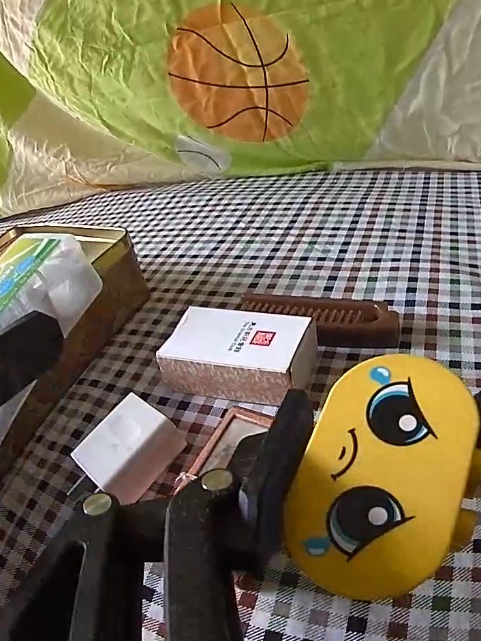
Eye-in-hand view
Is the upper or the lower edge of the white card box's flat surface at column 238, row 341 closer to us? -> Lower
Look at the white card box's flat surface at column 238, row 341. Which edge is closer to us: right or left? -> Right
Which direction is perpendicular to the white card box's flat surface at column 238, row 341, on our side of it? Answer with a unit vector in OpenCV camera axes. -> x=-0.25, y=-0.77, z=-0.58
